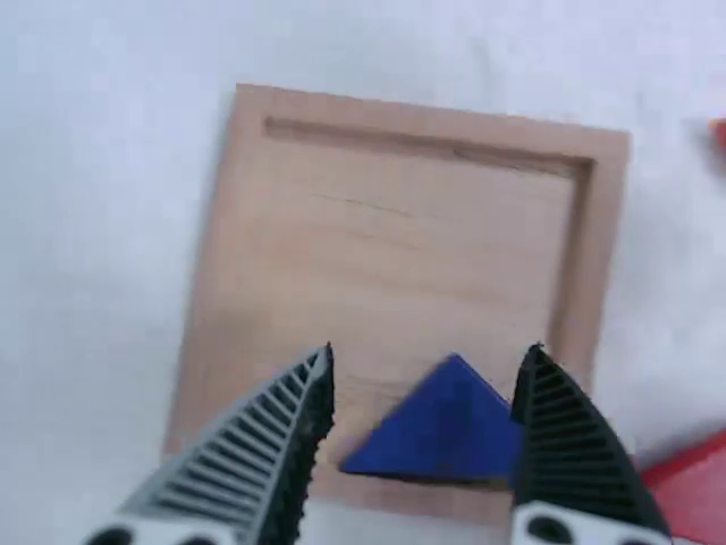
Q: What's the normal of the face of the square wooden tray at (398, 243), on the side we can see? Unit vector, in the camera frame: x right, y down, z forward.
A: (-0.01, -0.08, -1.00)
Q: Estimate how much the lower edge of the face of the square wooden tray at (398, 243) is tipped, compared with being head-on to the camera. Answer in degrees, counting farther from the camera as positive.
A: -8
